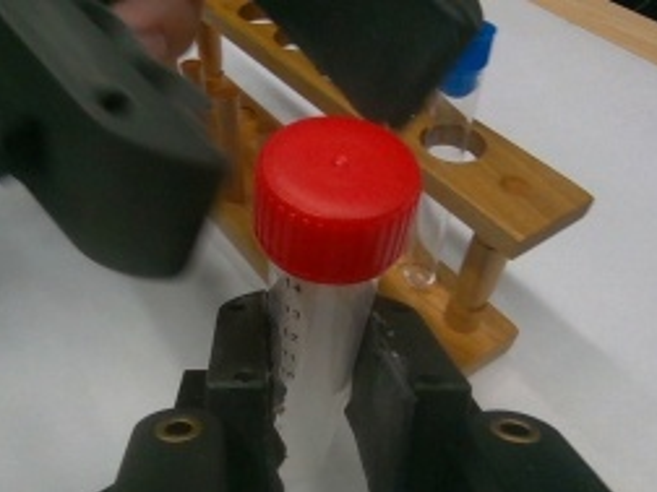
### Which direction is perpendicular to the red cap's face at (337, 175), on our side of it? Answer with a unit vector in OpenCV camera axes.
x=0.12, y=-0.62, z=-0.78

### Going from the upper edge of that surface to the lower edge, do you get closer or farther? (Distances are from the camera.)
Closer.

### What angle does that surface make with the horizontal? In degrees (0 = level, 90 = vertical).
7°.

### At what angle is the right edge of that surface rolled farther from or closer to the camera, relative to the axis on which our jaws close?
1° farther.

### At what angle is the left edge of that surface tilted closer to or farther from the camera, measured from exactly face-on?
10° closer.

